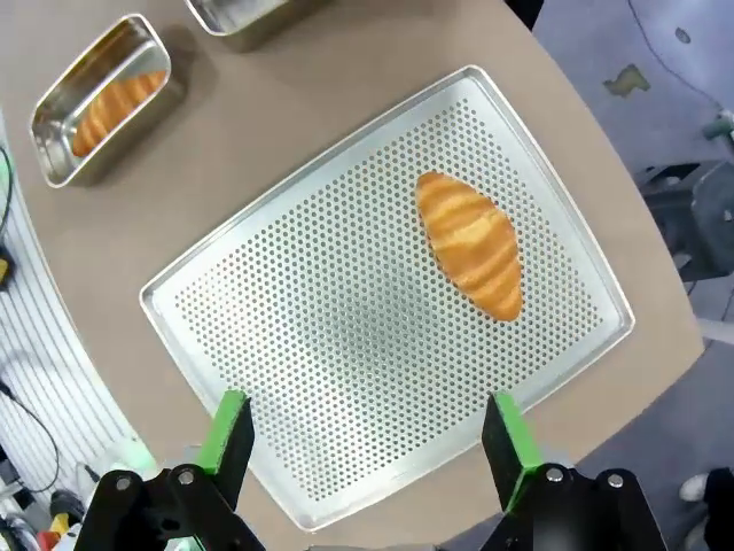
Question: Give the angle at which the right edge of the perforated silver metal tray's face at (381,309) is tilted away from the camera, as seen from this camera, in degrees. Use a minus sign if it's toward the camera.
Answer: -1

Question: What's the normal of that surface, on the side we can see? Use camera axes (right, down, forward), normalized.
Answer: [-0.05, 0.03, -1.00]

